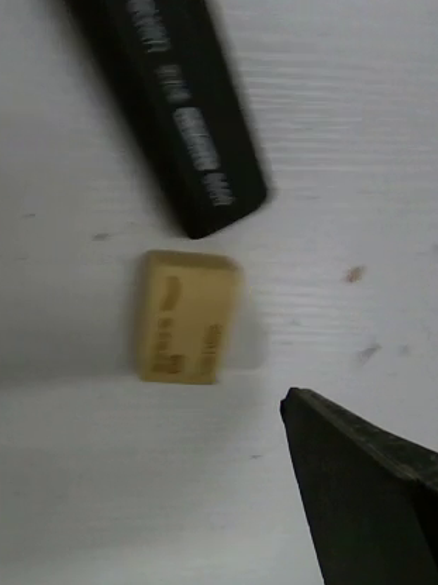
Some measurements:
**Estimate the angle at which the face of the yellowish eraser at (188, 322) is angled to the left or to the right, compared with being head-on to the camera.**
10 degrees right.

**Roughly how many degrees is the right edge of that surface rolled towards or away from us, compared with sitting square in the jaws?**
4 degrees away.

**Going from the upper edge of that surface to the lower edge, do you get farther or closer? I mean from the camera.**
Farther.

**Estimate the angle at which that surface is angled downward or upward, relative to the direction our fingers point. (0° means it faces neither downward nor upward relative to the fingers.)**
25 degrees up.

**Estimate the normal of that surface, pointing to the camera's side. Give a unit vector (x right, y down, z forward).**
(0.20, 0.36, -0.91)

